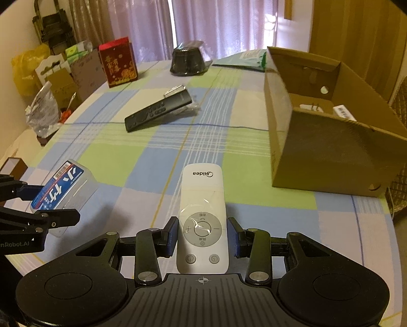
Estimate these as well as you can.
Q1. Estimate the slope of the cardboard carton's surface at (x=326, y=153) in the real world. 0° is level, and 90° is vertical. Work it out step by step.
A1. Normal (right, down, forward): x=-0.21, y=0.72, z=-0.66
Up: x=-0.06, y=-0.68, z=-0.73
Result: 89°

